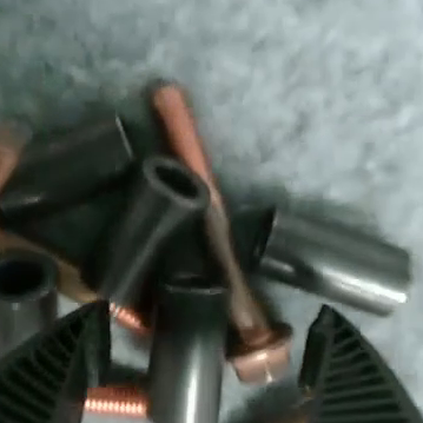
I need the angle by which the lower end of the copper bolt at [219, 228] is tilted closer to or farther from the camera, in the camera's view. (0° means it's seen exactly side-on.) 12 degrees farther
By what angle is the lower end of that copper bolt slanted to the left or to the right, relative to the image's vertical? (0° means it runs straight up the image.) 19 degrees right
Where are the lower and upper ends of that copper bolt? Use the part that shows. [273, 380] and [168, 82]
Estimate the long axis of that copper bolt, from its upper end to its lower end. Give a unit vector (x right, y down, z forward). (0.33, 0.93, 0.16)
